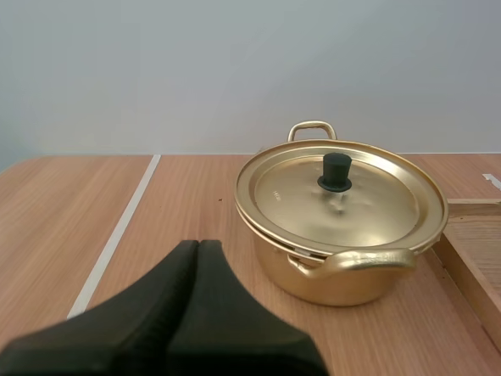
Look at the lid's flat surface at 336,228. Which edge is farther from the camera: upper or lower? The upper edge.
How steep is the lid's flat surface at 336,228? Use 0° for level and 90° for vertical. 2°.
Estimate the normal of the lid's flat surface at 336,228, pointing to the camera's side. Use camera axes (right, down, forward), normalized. (-0.03, -0.84, -0.55)
